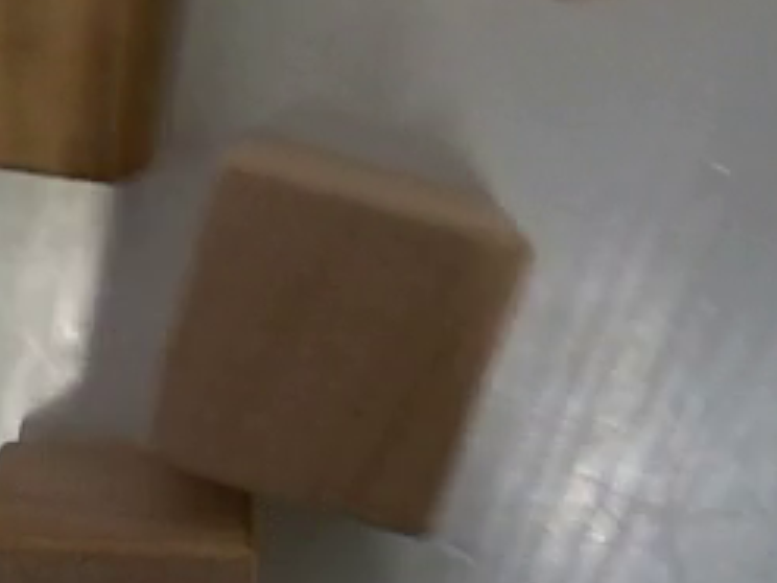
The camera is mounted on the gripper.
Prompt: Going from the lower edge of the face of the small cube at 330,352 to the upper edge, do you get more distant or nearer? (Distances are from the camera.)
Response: Nearer.

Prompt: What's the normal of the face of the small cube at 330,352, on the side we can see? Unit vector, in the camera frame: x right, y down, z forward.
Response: (0.00, 0.19, -0.98)

